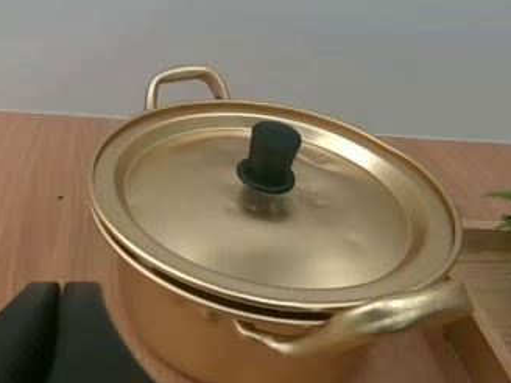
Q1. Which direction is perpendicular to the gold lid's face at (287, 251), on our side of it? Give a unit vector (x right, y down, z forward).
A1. (0.15, -0.84, -0.53)

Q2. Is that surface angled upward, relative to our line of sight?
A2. Yes

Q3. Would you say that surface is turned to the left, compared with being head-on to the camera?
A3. No

